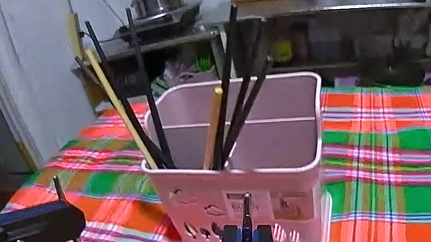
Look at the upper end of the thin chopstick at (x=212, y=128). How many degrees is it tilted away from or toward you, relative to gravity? 21° toward
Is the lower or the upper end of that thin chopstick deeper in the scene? lower
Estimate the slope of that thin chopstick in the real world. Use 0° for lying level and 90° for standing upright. 62°
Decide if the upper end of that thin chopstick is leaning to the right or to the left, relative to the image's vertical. right
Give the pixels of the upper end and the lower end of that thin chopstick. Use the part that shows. (x=219, y=86) and (x=206, y=169)
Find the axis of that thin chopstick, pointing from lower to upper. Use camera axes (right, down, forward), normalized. [0.11, -0.71, -0.69]
